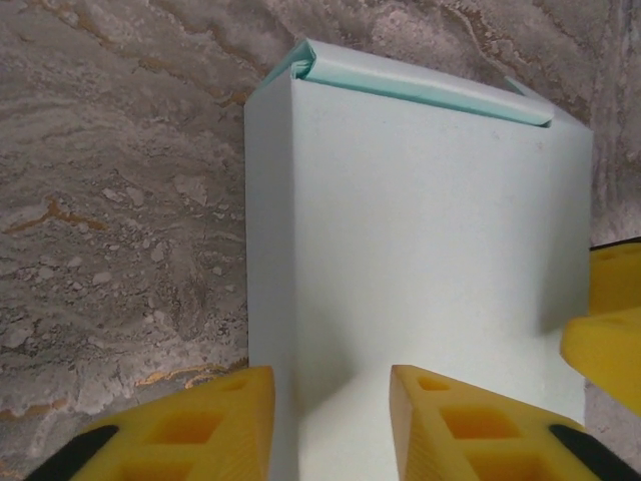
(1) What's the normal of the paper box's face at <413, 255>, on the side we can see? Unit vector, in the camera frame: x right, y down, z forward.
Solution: x=0.48, y=0.04, z=-0.88
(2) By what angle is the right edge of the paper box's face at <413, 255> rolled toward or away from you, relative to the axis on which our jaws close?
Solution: away by 30°
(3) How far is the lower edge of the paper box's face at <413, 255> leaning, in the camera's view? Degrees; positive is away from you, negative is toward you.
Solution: 5
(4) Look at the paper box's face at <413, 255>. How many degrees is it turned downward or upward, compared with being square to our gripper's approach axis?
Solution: up by 23°
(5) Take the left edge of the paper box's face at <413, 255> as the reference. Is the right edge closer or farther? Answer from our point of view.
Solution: farther
